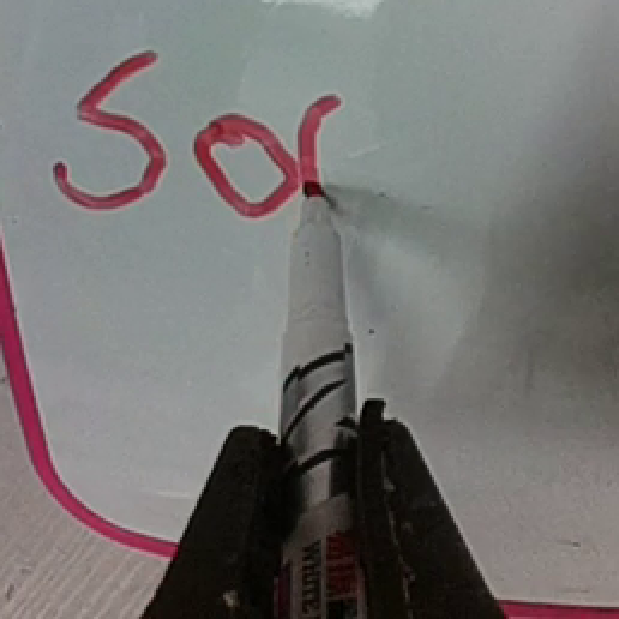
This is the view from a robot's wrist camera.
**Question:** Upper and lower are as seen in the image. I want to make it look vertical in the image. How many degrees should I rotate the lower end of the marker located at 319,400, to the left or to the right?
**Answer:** Turn it 1 degree left.

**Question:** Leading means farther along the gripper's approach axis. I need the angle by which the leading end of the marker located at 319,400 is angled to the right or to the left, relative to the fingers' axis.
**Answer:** 1 degree left.

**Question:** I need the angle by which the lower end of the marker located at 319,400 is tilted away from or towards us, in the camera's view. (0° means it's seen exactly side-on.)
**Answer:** 50 degrees towards.

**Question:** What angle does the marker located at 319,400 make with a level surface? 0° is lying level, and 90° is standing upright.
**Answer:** 32 degrees.

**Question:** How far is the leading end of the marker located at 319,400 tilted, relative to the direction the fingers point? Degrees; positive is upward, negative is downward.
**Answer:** -7

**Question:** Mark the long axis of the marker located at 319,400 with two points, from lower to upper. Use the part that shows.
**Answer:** 324,618 and 314,183

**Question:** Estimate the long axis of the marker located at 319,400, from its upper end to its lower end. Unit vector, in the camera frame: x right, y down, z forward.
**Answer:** (0.01, 0.61, -0.79)

